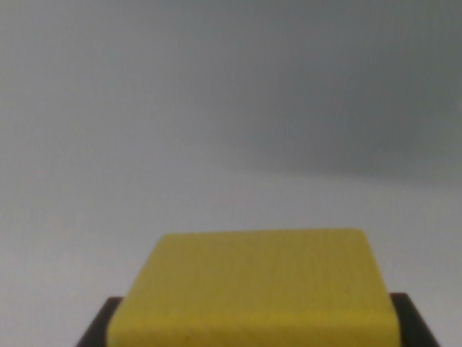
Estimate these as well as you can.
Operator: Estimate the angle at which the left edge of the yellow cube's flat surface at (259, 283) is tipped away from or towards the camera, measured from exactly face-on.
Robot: away by 4°
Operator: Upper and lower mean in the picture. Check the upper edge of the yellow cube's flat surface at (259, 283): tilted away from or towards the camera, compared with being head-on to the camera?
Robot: away
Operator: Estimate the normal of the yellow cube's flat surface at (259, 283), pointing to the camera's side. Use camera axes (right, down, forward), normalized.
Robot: (-0.04, -0.95, -0.32)
